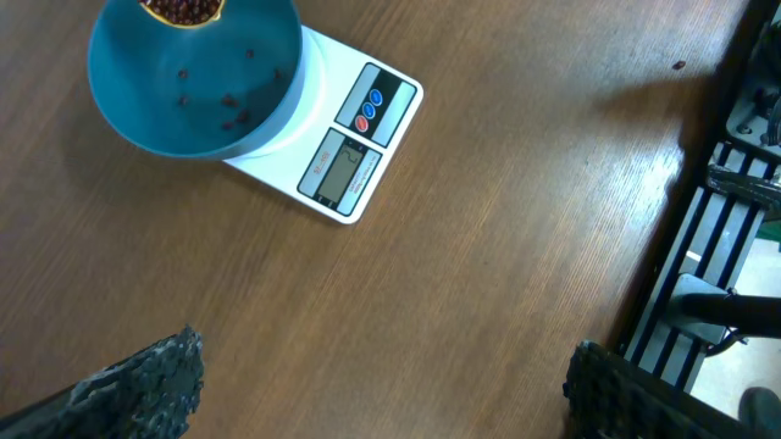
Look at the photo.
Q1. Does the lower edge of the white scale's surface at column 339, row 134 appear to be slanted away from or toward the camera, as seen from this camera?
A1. Toward the camera

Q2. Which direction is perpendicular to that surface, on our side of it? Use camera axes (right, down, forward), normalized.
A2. (0.06, -0.09, -0.99)

